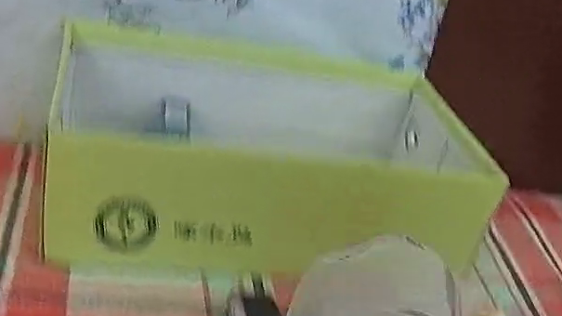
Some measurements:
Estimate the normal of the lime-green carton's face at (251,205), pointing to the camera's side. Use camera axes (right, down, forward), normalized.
x=0.19, y=0.53, z=-0.83
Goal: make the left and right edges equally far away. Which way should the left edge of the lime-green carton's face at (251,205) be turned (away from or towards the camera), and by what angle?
turn it 11° away from the camera
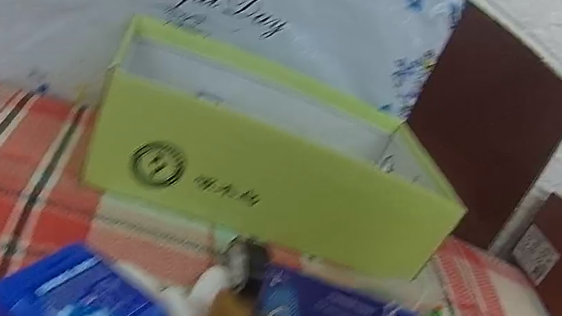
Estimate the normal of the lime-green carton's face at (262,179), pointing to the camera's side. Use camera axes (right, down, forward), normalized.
x=0.13, y=0.49, z=-0.86
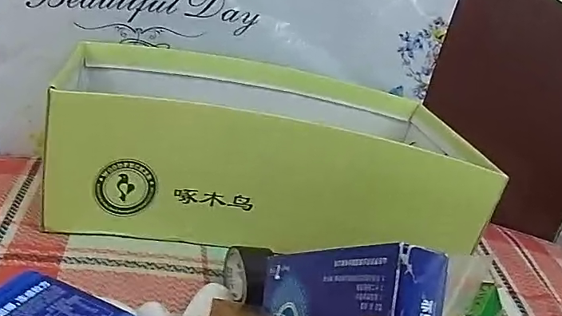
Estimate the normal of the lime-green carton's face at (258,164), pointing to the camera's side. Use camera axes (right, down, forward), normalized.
x=0.17, y=0.38, z=-0.91
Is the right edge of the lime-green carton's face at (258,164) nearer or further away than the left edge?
further away
